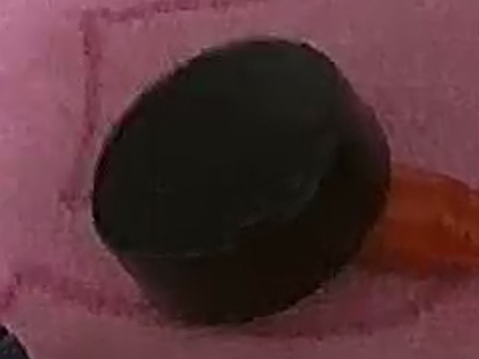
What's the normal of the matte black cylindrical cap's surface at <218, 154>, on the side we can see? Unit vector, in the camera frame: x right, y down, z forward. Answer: x=-0.40, y=-0.59, z=-0.70
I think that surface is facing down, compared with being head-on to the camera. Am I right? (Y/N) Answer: N
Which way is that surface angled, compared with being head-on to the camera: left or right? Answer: Left
